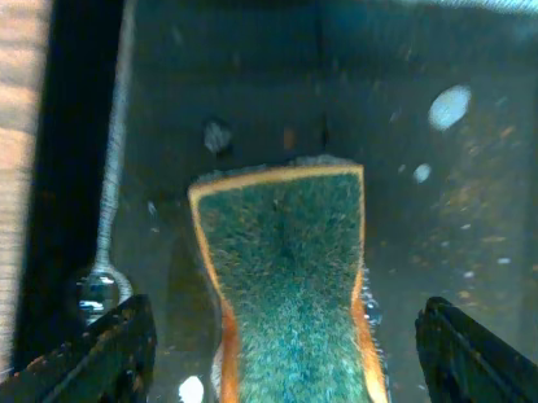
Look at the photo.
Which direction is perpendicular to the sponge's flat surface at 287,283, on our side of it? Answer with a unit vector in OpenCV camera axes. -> (0.02, 0.01, -1.00)
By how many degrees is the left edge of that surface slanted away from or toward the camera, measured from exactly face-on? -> toward by 4°
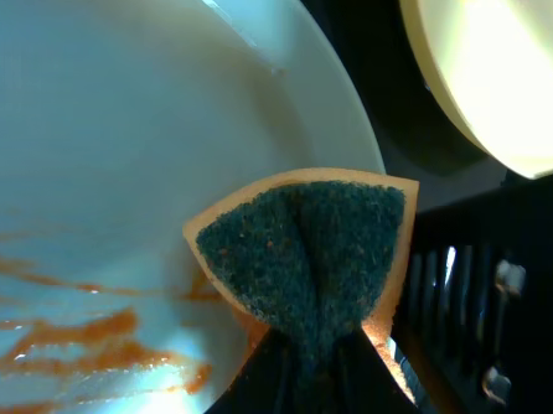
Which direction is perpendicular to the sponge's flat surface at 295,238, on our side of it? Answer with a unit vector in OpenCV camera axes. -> (0.00, -0.33, -0.94)
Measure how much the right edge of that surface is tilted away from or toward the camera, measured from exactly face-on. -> away by 3°
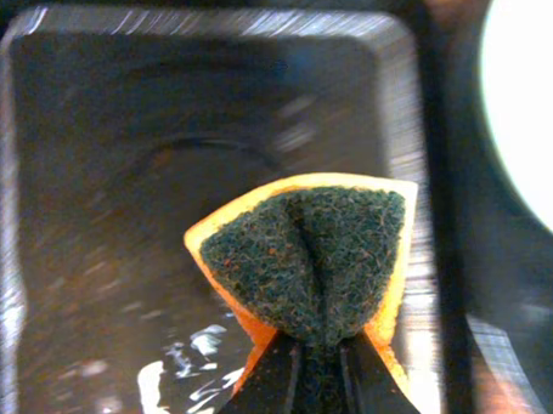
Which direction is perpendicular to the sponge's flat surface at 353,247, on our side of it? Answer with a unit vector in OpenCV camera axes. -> (-0.09, -0.19, -0.98)
